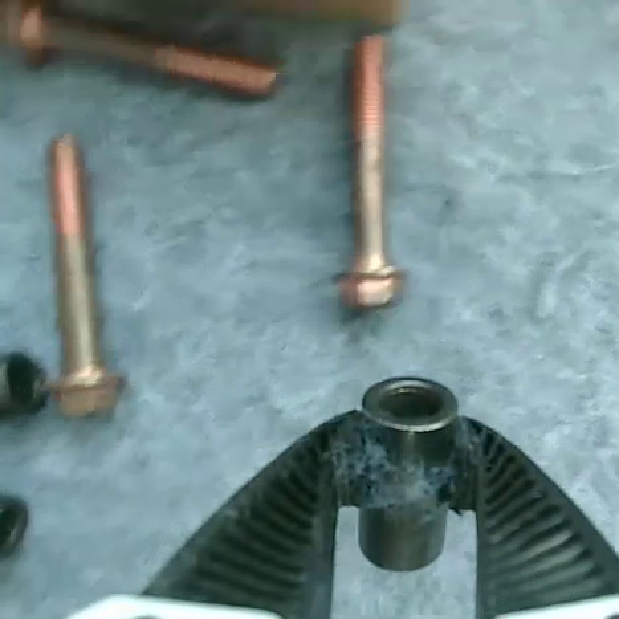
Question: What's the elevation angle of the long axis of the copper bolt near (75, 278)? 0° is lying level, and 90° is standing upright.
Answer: 4°

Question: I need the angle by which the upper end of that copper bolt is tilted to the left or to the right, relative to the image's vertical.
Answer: 4° left

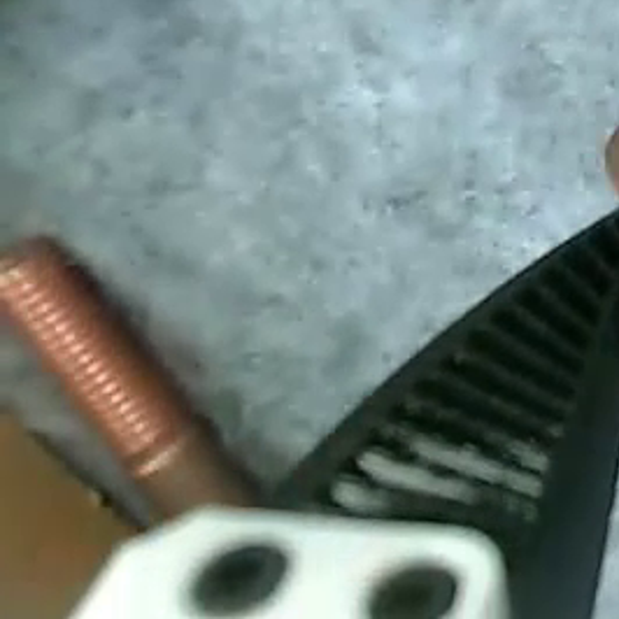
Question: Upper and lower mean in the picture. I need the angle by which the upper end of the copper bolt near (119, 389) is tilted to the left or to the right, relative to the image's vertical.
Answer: 38° left

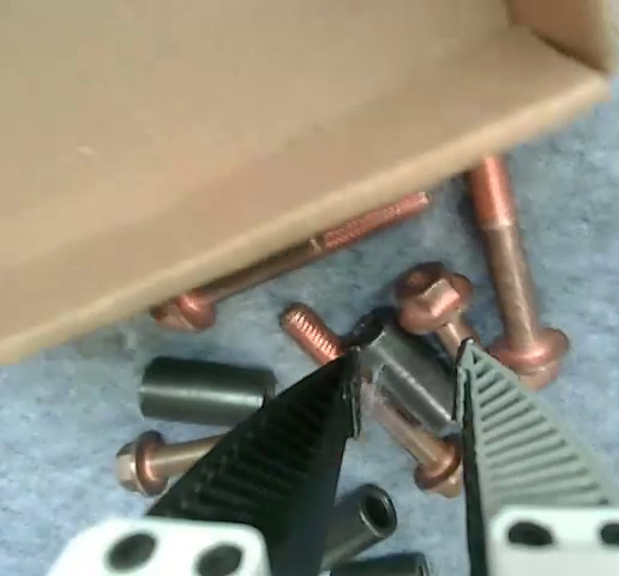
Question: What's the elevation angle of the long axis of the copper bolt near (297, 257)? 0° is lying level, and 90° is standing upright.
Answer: 5°

